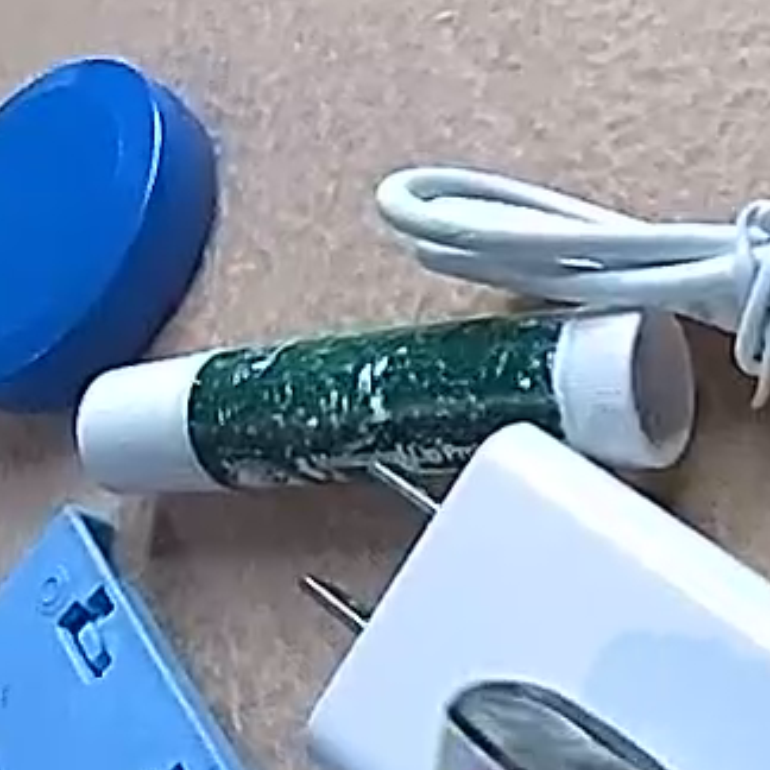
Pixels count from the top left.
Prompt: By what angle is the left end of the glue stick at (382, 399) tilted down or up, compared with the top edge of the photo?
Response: 7 degrees down

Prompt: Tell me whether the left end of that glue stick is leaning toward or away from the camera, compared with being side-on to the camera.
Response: away

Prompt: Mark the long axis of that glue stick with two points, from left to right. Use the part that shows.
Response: (77, 441) and (690, 368)

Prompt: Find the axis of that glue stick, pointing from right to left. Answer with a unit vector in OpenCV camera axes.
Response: [-0.81, 0.10, 0.57]

